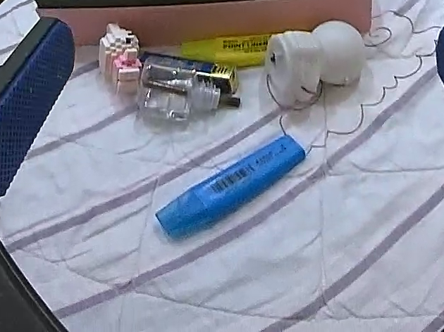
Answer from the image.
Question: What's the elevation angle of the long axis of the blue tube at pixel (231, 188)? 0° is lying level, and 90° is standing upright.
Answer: 5°.

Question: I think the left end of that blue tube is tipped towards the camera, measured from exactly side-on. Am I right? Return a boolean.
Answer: True

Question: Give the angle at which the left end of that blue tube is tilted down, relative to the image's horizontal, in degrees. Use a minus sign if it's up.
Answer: 33

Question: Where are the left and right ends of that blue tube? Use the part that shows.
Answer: (162, 229) and (298, 142)

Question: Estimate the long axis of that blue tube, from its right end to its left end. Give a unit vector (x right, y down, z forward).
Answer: (-0.81, 0.56, -0.16)

